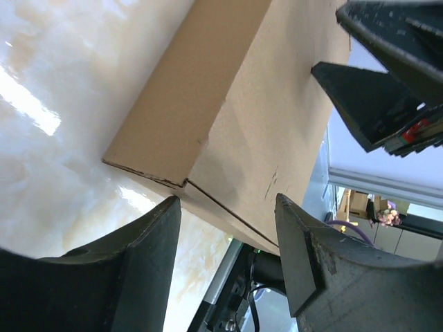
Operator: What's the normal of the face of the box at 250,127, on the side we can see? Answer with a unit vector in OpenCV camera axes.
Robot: (0.82, 0.17, -0.55)
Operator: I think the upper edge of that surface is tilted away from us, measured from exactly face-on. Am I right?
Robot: no
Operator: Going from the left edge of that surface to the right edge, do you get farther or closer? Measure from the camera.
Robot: farther
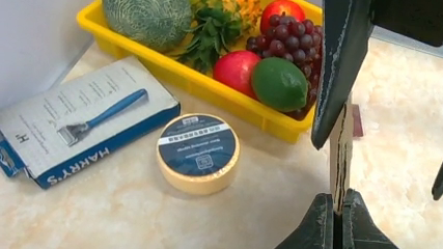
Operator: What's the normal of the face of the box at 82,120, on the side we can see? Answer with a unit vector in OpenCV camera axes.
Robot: (-0.02, -0.58, -0.81)
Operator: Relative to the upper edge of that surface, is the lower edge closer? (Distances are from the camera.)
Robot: yes
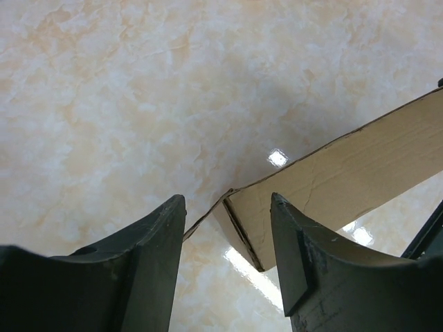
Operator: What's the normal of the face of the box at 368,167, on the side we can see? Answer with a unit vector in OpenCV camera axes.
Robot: (0.07, -0.18, -0.98)
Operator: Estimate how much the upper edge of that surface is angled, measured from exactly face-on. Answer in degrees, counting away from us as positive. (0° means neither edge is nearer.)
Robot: 12
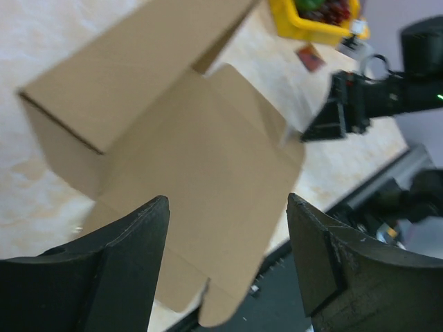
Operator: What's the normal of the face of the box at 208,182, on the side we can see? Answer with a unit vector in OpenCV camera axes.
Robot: (0.46, -0.24, -0.85)
